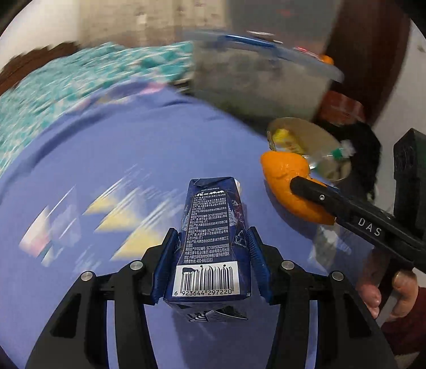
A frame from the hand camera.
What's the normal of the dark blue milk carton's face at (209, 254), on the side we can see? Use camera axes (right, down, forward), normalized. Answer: x=-0.17, y=-0.85, z=-0.49
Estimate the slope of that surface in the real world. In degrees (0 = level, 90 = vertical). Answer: 26°
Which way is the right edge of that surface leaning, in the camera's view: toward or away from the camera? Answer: Toward the camera
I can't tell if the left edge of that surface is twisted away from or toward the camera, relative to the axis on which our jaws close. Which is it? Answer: Away from the camera
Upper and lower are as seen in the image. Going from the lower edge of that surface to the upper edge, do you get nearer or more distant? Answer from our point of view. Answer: More distant
